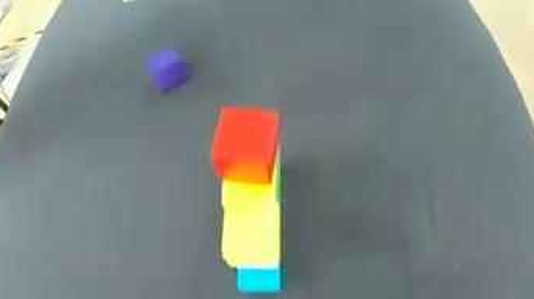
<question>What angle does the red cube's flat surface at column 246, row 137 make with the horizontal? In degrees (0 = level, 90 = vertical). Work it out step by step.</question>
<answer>Normal (right, down, forward): (-0.03, -0.49, -0.87)
Up: (-0.04, -0.50, -0.87)
Result: 1°</answer>
